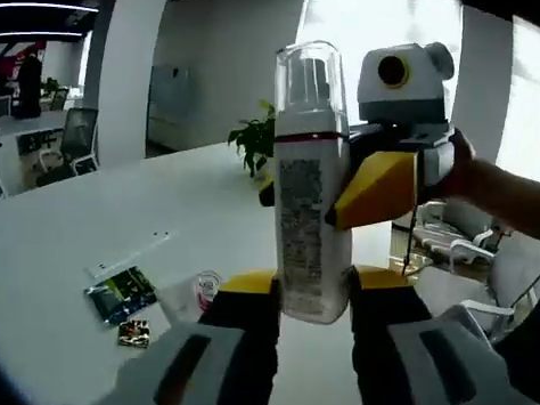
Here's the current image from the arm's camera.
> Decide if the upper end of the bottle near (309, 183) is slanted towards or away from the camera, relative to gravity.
away
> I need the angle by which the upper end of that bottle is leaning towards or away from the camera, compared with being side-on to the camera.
towards by 5°
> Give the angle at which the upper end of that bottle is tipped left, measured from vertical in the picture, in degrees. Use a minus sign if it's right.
1
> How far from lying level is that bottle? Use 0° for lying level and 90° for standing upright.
70°
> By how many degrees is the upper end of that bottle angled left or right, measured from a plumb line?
left by 12°
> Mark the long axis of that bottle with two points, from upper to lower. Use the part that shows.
(308, 41) and (311, 323)
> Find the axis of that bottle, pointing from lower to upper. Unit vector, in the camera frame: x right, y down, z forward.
x=-0.02, y=-0.99, z=-0.14
